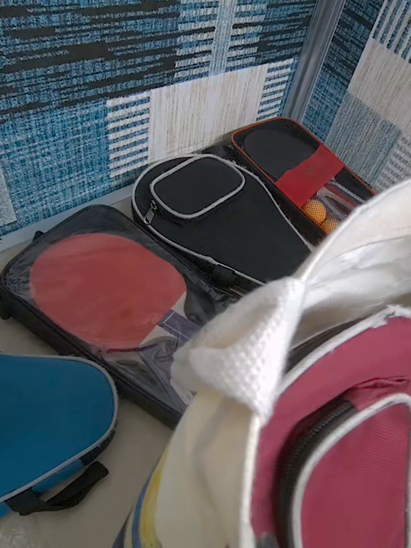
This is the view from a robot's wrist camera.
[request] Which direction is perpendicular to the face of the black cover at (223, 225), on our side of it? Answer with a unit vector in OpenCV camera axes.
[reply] x=0.17, y=-0.60, z=-0.78
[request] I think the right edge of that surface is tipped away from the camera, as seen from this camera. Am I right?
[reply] yes
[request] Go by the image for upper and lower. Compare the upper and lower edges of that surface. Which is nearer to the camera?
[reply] lower
